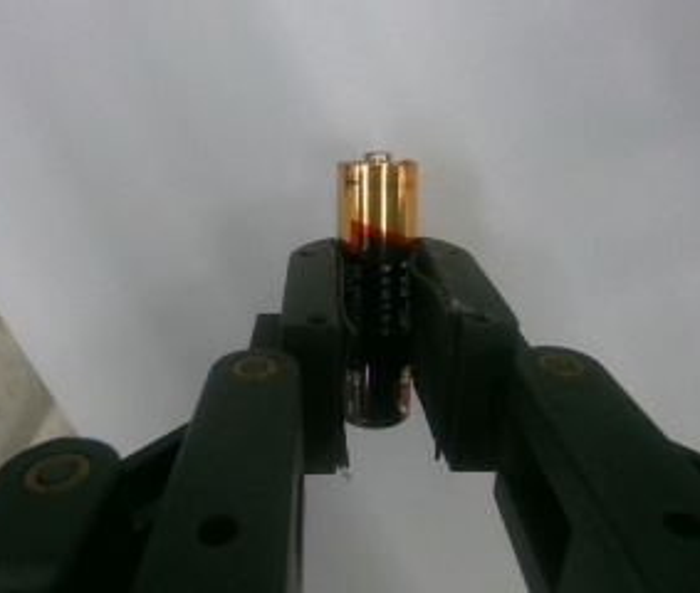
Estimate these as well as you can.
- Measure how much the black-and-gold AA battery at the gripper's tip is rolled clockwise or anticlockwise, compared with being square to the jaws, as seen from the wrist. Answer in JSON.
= {"direction": "anticlockwise", "degrees": 2}
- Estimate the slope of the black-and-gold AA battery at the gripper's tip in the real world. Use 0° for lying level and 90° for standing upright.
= 7°
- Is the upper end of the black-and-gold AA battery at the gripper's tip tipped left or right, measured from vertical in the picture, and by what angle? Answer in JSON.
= {"direction": "none", "degrees": 0}
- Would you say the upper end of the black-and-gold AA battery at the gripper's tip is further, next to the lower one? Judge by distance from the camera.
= no
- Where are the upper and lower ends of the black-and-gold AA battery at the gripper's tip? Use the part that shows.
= [379, 154] and [380, 426]
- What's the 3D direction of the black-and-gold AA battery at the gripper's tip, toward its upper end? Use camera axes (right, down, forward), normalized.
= x=-0.02, y=-0.95, z=-0.32
